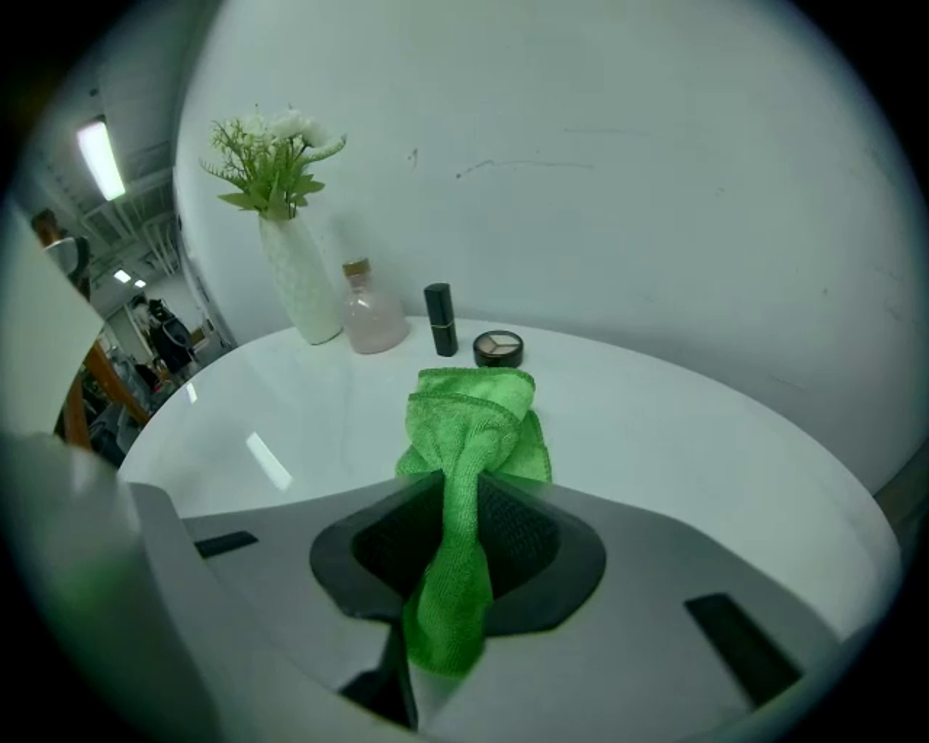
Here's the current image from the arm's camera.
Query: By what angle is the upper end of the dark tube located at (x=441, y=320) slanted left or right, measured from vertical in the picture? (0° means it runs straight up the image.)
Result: Left by 10°.
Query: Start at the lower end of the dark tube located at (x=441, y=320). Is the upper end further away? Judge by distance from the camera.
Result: No.
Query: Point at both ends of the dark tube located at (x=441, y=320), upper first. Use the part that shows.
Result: (x=435, y=283) and (x=448, y=356)
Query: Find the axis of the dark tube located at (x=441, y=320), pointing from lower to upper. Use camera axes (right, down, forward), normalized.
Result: [-0.11, -0.79, -0.61]
